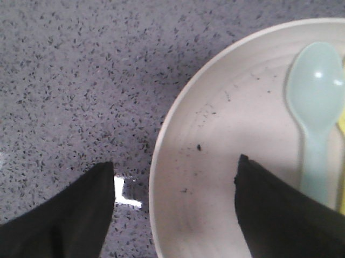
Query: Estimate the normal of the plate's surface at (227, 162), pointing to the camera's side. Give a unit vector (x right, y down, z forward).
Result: [-0.08, -0.08, -0.99]
